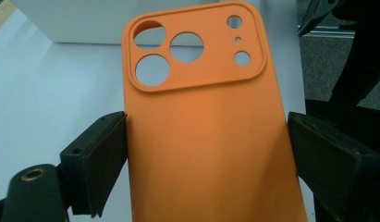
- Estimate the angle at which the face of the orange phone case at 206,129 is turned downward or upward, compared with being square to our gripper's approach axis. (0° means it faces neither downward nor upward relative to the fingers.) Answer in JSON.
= {"direction": "up", "degrees": 29}
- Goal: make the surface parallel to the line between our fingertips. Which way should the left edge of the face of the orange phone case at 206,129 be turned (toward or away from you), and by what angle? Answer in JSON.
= {"turn": "toward", "degrees": 3}
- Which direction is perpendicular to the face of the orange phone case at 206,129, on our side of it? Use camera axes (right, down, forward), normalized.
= x=-0.03, y=-0.21, z=-0.98
